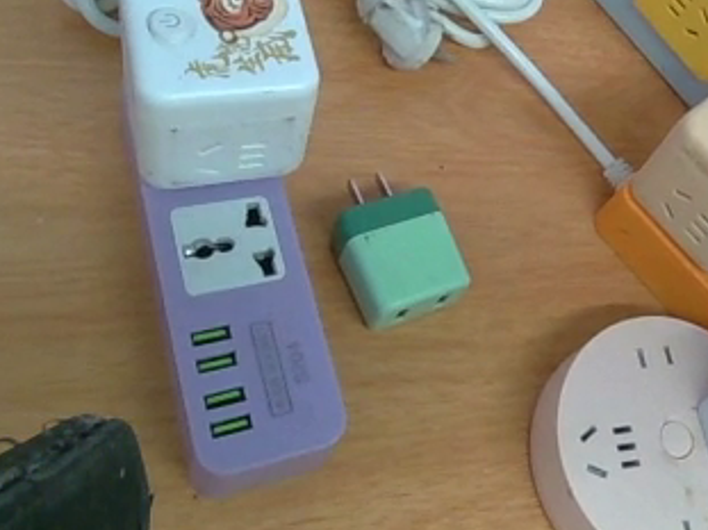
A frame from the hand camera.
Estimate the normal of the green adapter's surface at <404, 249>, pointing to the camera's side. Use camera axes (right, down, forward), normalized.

[0.19, -0.38, -0.90]

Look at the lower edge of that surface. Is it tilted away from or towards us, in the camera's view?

towards

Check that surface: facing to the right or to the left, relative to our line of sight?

right

